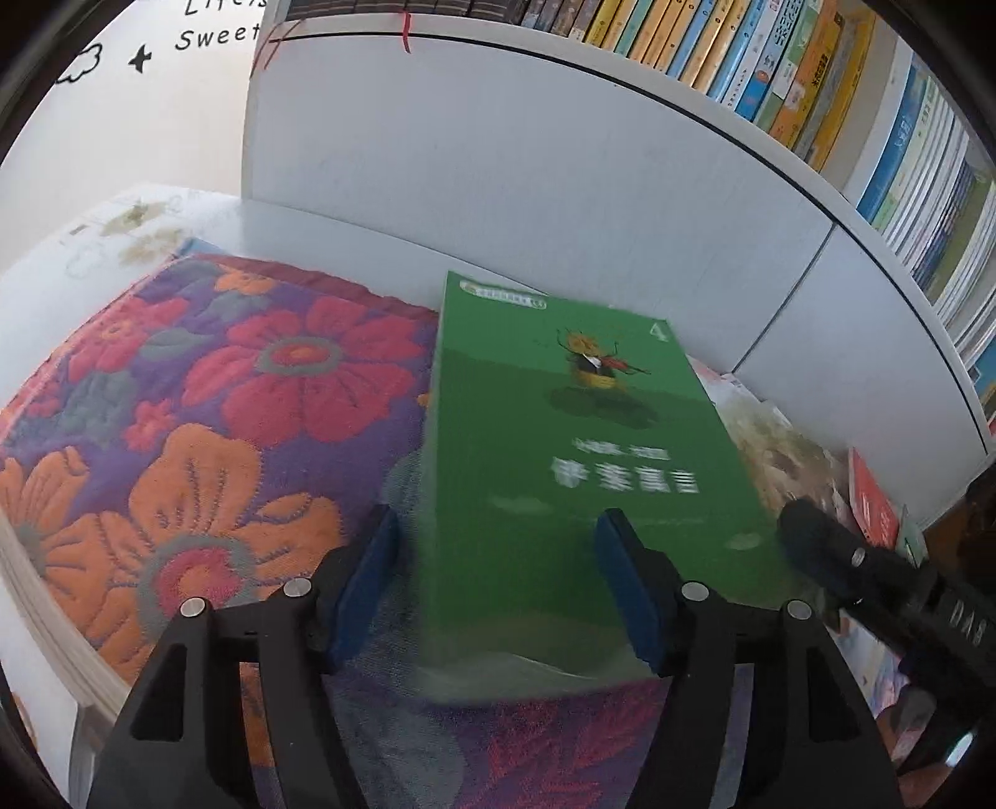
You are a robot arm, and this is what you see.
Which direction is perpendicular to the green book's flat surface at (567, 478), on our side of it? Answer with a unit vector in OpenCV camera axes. (0.22, -0.69, -0.69)
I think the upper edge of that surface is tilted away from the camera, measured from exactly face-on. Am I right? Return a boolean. true
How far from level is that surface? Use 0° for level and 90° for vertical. 5°
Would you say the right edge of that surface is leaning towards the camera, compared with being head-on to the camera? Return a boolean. false
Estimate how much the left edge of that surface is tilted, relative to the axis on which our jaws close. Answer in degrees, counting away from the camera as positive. -11
